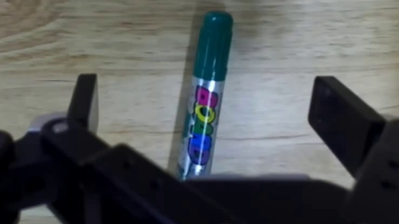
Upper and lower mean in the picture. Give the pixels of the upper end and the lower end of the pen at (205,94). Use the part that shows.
(220,11) and (190,181)
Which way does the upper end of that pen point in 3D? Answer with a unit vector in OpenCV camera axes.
x=0.18, y=-0.93, z=-0.33
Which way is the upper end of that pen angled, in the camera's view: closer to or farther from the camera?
Closer
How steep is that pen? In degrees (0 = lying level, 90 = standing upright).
4°
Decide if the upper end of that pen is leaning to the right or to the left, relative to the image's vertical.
Right
